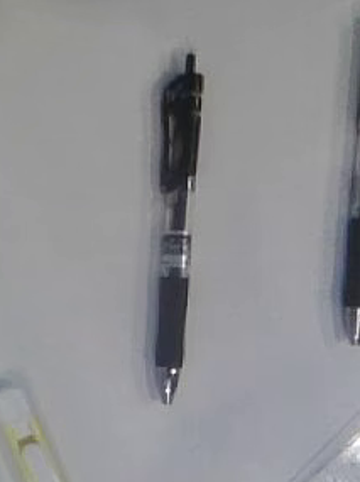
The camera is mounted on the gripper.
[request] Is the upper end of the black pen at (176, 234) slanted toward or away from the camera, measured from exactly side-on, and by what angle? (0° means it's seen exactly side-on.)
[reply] away from the camera by 8 degrees
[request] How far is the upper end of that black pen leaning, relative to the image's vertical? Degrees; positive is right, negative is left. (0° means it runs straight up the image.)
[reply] 3
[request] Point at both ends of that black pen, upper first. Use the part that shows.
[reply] (184, 55) and (169, 403)
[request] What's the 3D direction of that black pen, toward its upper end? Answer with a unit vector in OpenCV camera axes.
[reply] [0.02, -0.99, 0.12]
